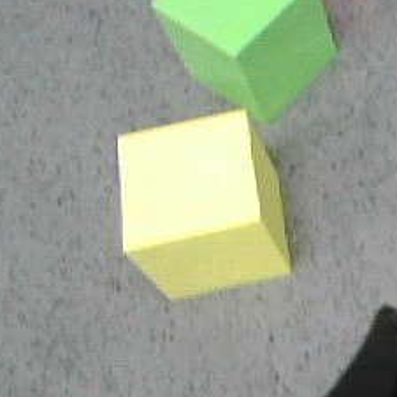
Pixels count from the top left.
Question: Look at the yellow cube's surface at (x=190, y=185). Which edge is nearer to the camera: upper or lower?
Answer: the lower edge

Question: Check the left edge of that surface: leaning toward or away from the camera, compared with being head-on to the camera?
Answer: away from the camera

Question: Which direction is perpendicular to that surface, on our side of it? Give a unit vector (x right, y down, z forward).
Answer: (-0.31, -0.47, -0.82)

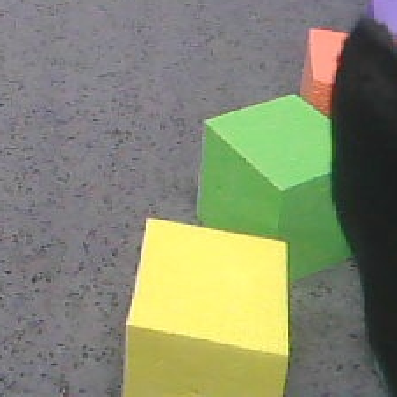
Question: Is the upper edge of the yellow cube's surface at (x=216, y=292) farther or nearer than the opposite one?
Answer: farther

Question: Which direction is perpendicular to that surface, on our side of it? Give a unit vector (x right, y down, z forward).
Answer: (0.10, -0.77, -0.63)

